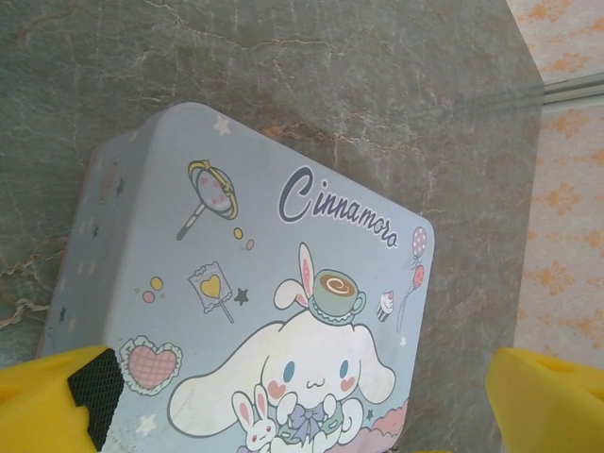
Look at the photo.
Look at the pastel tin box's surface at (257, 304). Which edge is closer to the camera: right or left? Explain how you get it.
Normal (right, down, forward): [0.70, 0.06, -0.71]
Result: left
